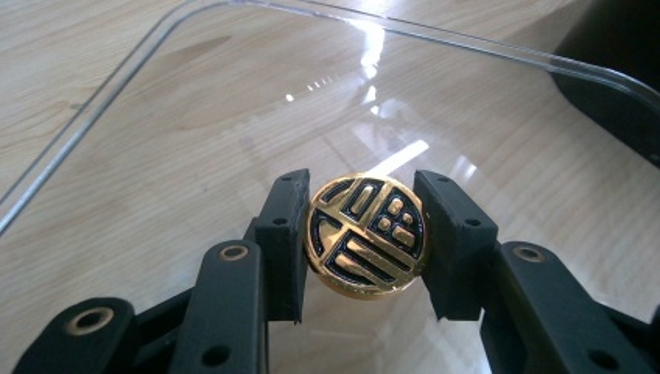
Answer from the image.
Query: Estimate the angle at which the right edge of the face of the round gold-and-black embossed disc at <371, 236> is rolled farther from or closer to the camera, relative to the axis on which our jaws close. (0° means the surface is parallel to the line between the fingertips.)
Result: 4° closer to the camera
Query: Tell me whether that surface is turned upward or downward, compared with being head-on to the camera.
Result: upward
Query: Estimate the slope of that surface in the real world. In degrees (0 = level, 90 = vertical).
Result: 8°
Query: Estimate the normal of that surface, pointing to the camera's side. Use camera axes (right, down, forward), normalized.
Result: [-0.08, -0.41, -0.91]
